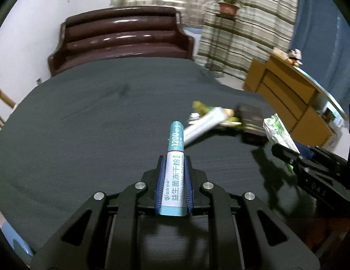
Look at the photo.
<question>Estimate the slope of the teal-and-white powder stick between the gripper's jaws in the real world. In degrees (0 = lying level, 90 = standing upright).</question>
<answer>0 degrees</answer>
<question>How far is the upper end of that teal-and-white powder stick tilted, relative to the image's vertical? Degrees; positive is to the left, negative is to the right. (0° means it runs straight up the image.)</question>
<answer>-2</answer>
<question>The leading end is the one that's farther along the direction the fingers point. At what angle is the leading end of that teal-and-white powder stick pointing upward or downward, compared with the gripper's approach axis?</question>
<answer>31 degrees upward</answer>
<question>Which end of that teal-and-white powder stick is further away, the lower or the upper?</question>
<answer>the upper end</answer>
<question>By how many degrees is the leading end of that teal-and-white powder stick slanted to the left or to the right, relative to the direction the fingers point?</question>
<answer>3 degrees to the right</answer>
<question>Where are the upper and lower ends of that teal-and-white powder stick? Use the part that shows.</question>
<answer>(176, 121) and (172, 215)</answer>
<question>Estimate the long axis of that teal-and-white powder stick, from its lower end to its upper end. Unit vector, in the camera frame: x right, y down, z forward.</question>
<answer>[0.04, -0.76, 0.65]</answer>
